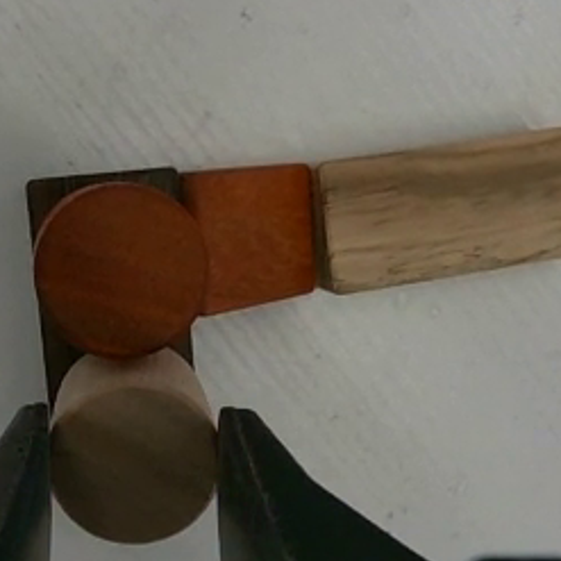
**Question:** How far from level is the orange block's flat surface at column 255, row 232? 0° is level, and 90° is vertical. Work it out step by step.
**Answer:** Normal (right, down, forward): (0.69, 0.07, -0.72)
Up: (0.27, 0.09, -0.96)
Result: 28 deg

